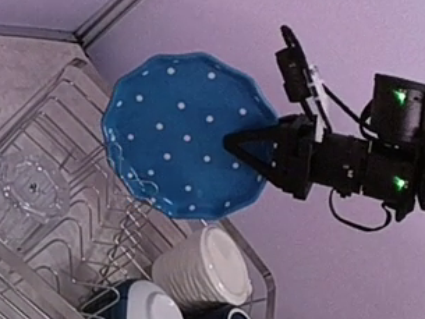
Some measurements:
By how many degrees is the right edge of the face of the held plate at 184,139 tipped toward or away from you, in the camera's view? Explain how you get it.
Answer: Normal (right, down, forward): (-0.02, 0.13, -0.99)
Result: Toward by 4°.
